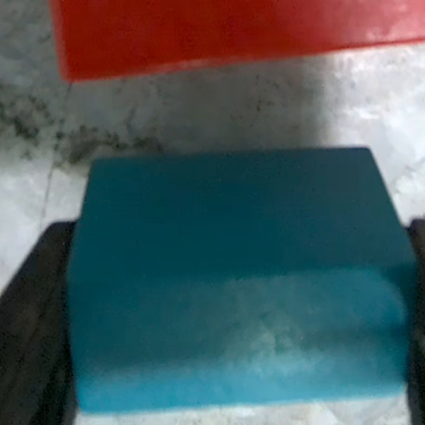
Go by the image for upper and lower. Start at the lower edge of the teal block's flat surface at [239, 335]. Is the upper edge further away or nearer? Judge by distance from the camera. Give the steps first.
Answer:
Normal (right, down, forward): x=0.05, y=0.52, z=-0.85
Result: Nearer.
